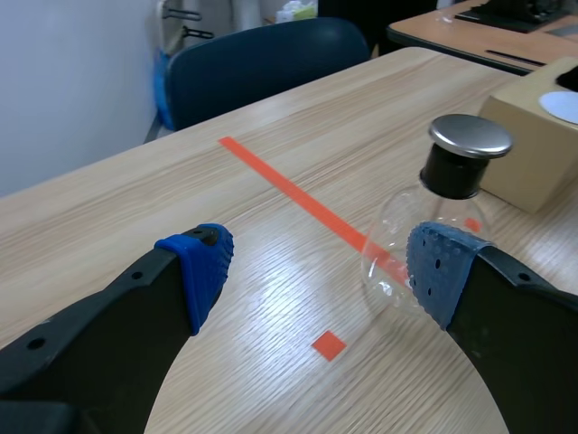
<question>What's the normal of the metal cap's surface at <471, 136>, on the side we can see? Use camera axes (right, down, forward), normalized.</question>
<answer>[0.00, -0.71, -0.71]</answer>
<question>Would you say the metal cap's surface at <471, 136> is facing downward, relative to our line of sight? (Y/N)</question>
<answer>N</answer>
